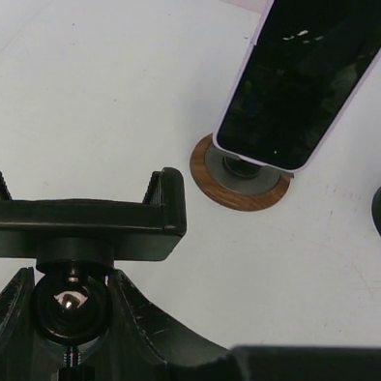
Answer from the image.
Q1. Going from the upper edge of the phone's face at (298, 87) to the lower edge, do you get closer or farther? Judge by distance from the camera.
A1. Farther.

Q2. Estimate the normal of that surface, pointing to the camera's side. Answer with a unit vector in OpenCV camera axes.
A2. x=-0.19, y=0.52, z=-0.83

